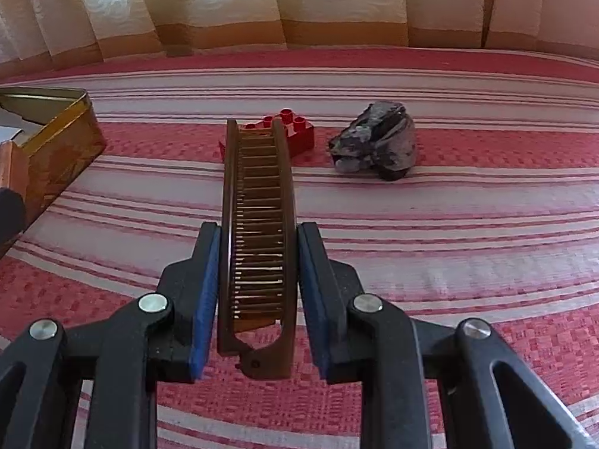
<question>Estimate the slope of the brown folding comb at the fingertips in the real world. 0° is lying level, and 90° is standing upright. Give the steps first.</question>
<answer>Ends: upper 259,119; lower 257,379
Axis, lower to upper (right, down, forward): x=-0.05, y=-0.89, z=0.45
Up: x=-0.03, y=-0.67, z=-0.74
Result: 16 deg</answer>
